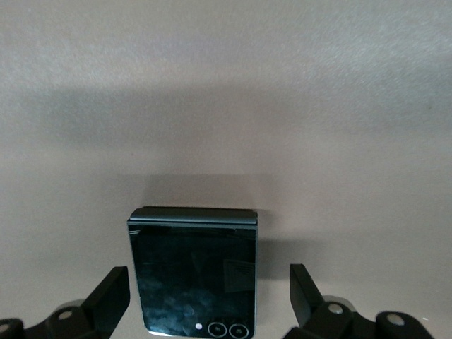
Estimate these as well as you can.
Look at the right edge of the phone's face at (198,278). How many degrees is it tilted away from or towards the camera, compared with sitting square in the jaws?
towards the camera by 6 degrees

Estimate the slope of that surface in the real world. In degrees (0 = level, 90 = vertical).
1 degree

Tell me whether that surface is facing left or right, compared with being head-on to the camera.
left

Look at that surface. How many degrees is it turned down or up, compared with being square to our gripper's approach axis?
down by 12 degrees

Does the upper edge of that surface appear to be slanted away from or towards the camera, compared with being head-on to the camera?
towards the camera

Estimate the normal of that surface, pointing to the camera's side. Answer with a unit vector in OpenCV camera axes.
[-0.09, 0.31, -0.95]

